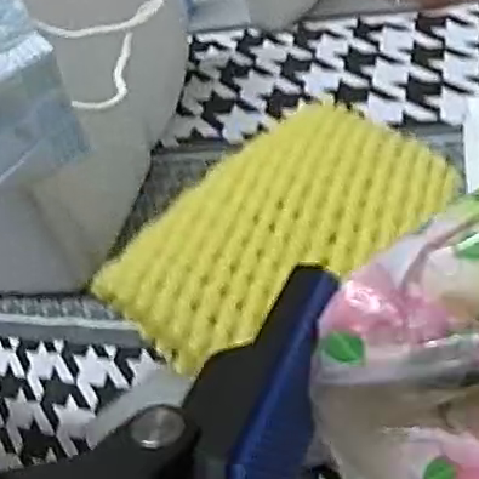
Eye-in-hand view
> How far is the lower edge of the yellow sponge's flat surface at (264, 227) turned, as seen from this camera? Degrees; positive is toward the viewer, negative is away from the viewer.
38
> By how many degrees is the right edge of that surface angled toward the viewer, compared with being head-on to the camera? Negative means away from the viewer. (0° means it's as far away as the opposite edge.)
-7
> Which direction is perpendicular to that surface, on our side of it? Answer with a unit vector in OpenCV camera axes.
[0.07, -0.60, -0.80]
